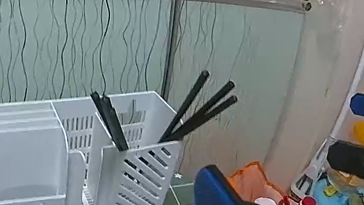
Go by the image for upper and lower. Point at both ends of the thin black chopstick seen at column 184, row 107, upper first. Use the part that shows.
column 207, row 70 and column 160, row 142
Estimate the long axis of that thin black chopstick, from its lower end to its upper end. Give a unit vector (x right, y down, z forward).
x=0.39, y=-0.60, z=-0.69
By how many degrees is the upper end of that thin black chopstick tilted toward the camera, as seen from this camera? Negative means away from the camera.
45
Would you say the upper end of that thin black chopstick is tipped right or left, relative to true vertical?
right
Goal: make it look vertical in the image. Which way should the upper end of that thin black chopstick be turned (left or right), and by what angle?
turn it left by 33°
